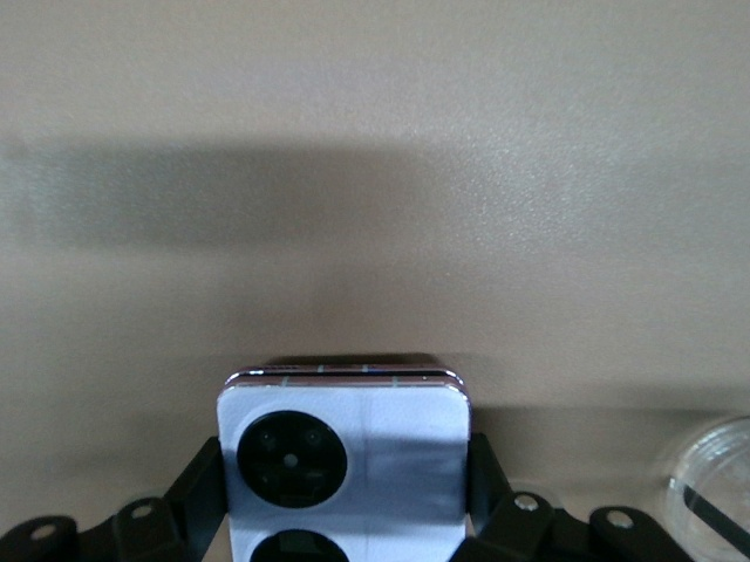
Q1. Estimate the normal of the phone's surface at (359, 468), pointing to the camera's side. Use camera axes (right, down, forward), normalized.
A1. [0.00, 0.18, -0.98]

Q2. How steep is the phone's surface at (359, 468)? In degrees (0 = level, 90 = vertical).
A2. 1°

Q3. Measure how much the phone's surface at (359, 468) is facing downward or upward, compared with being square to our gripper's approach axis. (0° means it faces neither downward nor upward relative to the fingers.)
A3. 4° downward

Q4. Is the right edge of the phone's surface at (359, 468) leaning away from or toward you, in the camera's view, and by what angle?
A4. 2° toward me

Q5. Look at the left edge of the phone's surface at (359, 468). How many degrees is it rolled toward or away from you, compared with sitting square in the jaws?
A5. 0°

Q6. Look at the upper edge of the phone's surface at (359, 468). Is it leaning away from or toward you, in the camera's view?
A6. Toward me

